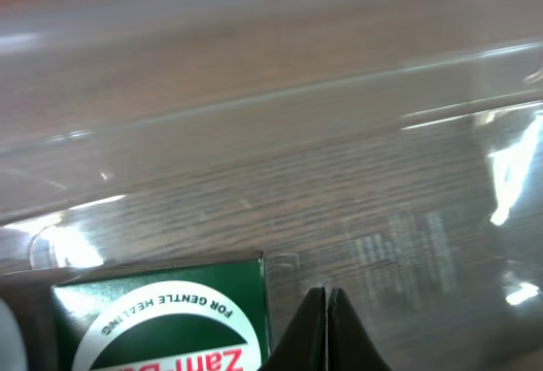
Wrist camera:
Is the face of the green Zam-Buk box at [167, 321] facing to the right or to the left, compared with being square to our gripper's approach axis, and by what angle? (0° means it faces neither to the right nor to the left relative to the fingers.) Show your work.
Normal (right, down, forward): (-0.09, -0.08, -0.99)
Fingers: (0.16, -0.44, 0.88)
Result: 6° to the right
